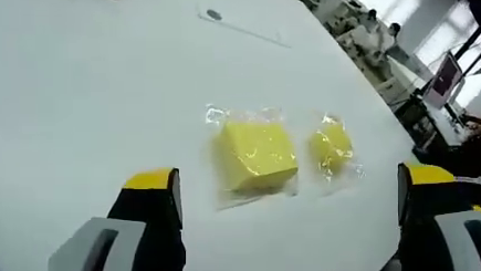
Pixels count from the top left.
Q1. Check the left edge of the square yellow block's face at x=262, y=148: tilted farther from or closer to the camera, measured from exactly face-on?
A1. closer to the camera

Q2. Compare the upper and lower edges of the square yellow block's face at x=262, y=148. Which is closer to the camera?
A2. the lower edge

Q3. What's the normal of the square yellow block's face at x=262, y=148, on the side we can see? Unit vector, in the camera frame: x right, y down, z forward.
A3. x=0.42, y=-0.56, z=-0.72

